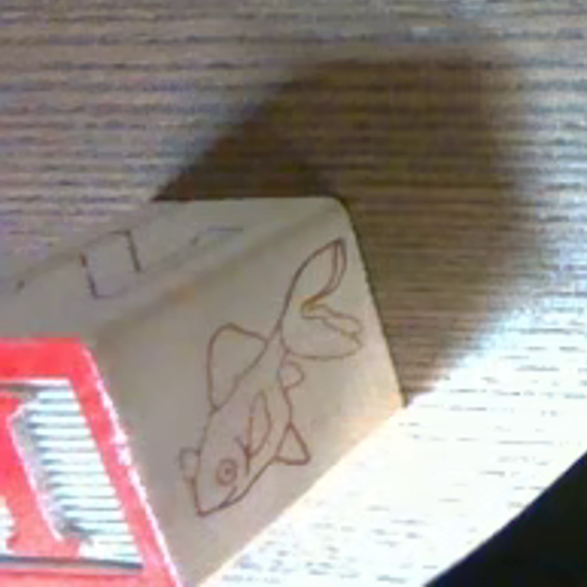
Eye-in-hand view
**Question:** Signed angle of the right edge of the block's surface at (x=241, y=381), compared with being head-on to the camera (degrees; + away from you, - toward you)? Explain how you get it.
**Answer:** Normal (right, down, forward): (0.69, 0.04, -0.72)
Result: 42

